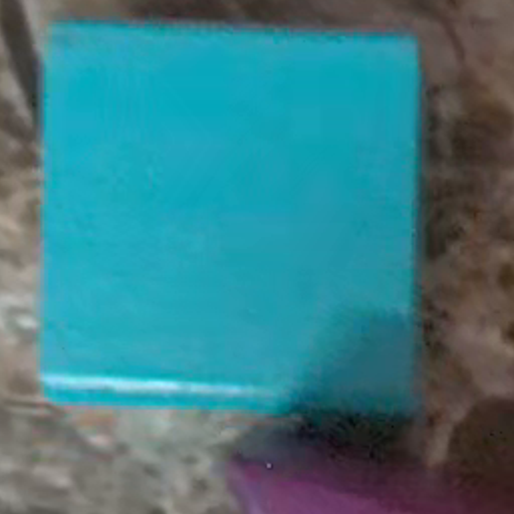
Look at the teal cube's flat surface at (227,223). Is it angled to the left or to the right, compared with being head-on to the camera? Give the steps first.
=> Normal (right, down, forward): (-0.20, -0.11, -0.97)
Result: To the left
